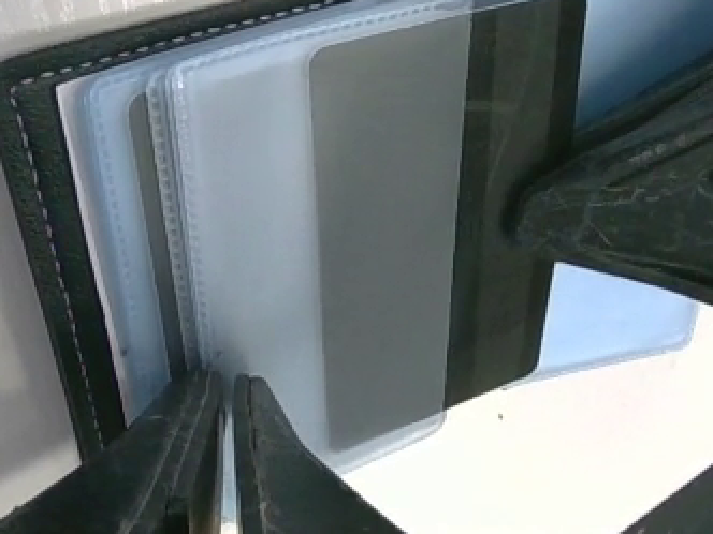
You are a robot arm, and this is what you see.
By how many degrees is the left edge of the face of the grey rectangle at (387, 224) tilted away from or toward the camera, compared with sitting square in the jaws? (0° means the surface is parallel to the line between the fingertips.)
toward the camera by 27°

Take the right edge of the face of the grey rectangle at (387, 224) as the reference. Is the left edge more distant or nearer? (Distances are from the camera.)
nearer

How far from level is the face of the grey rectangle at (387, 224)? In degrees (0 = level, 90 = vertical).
4°

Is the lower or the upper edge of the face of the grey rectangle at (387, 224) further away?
the lower edge

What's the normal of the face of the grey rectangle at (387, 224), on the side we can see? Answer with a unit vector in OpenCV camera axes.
(0.53, 0.42, -0.74)

